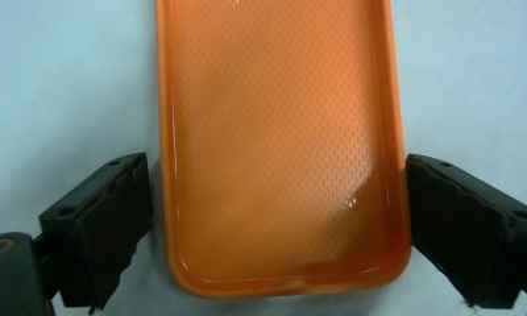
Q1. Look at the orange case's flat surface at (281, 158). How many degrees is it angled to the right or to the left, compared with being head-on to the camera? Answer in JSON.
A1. {"direction": "right", "degrees": 6}

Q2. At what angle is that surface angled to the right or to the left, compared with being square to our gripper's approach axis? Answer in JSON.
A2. {"direction": "none", "degrees": 0}

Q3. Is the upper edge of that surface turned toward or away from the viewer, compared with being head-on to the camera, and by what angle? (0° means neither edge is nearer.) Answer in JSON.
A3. {"direction": "away", "degrees": 4}

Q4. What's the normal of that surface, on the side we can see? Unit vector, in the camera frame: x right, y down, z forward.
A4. x=0.05, y=-0.08, z=-1.00

